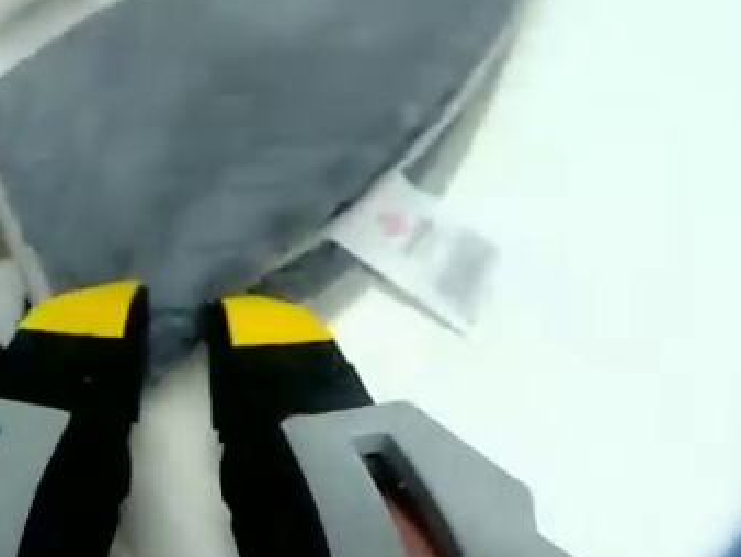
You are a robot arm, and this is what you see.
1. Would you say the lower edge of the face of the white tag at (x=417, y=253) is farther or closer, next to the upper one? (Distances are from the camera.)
Closer.
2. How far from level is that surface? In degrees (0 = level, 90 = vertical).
3 deg.
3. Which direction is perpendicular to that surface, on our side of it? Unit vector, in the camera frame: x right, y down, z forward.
[0.06, -0.42, -0.91]
